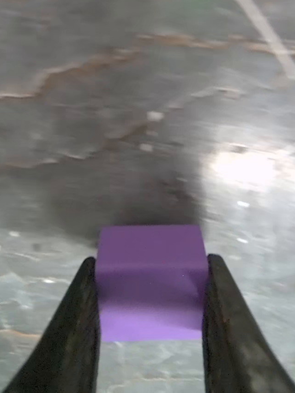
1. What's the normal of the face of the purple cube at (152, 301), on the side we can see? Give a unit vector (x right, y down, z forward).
[-0.04, 0.58, -0.81]
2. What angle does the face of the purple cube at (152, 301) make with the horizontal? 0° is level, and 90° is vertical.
5 degrees
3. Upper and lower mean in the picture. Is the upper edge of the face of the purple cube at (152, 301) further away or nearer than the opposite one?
Nearer
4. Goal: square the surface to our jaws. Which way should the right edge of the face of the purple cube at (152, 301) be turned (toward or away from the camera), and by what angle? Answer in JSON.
{"turn": "away", "degrees": 2}
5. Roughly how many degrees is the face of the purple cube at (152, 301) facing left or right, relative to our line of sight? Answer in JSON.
{"direction": "left", "degrees": 2}
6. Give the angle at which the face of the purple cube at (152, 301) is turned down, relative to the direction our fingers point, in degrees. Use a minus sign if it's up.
-7
